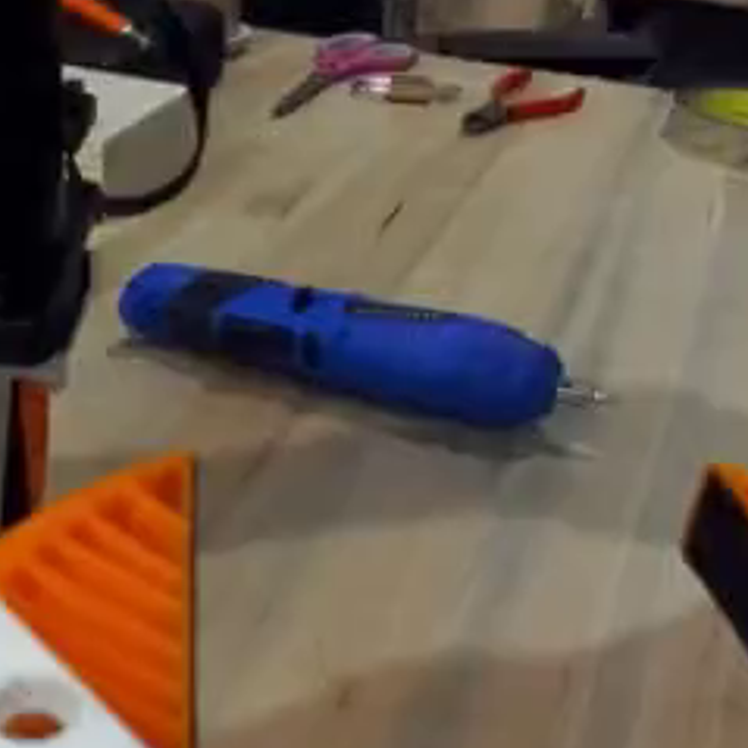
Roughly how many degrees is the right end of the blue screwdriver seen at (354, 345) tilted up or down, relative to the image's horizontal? Down by 12°
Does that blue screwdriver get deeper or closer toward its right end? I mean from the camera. Closer
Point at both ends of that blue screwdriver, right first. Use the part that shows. (602, 399) and (120, 295)
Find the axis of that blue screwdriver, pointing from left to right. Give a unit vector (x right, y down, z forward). x=0.94, y=0.22, z=-0.26
